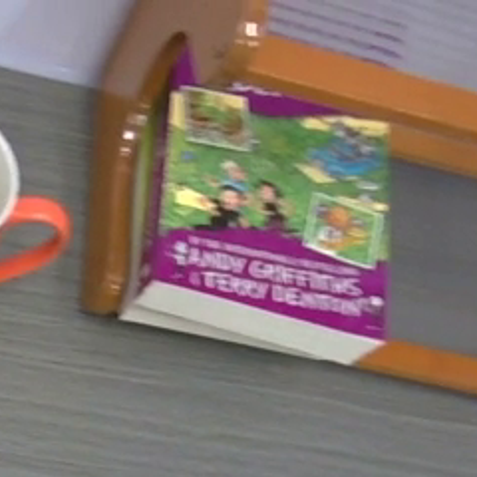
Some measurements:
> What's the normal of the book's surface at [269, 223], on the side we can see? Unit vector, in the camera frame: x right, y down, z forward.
(0.47, -0.53, -0.70)
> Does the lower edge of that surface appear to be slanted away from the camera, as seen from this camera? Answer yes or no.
No
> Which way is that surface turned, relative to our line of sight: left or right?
Right
